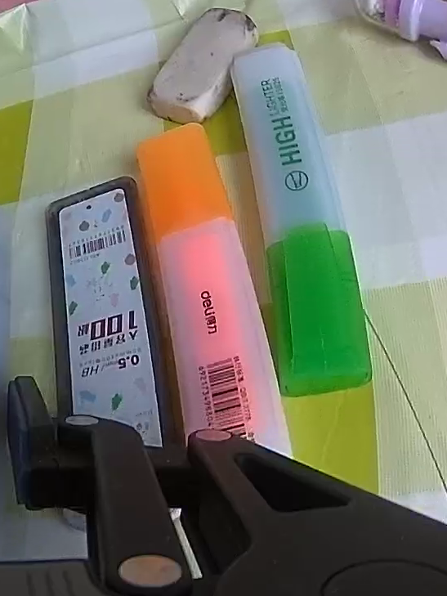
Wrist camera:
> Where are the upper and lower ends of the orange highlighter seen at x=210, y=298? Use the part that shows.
x=166, y=131 and x=241, y=467
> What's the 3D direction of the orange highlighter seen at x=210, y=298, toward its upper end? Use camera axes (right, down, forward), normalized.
(-0.21, -0.84, 0.50)
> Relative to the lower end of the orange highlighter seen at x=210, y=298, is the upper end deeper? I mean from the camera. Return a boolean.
True
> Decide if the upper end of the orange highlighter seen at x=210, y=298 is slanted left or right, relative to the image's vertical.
Left
